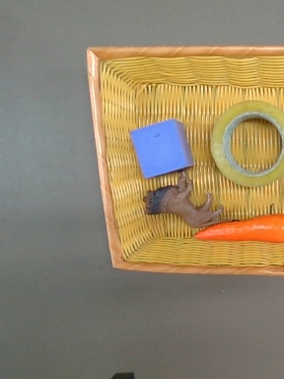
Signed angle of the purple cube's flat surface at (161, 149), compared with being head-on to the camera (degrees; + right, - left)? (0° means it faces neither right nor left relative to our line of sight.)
-12
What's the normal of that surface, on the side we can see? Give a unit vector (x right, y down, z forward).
[-0.26, 0.04, -0.97]
